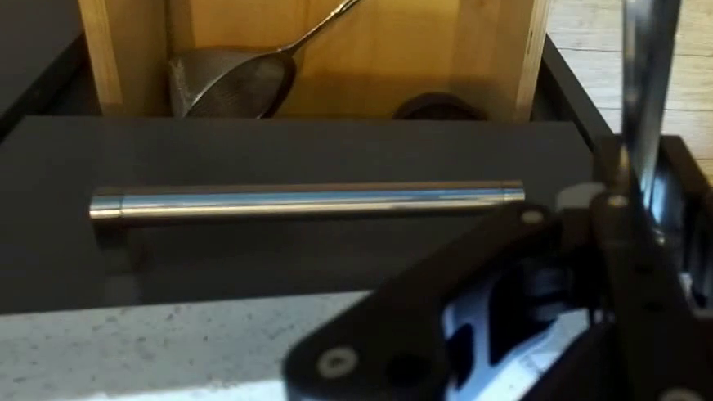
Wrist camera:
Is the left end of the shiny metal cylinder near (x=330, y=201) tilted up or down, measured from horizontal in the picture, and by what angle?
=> 2° down
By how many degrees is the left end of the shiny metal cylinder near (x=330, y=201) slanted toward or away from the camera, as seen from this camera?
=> 2° toward
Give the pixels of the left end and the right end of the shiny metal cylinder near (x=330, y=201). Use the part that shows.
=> (x=90, y=208) and (x=524, y=195)
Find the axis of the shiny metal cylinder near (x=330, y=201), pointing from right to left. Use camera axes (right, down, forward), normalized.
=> [-1.00, 0.01, -0.07]
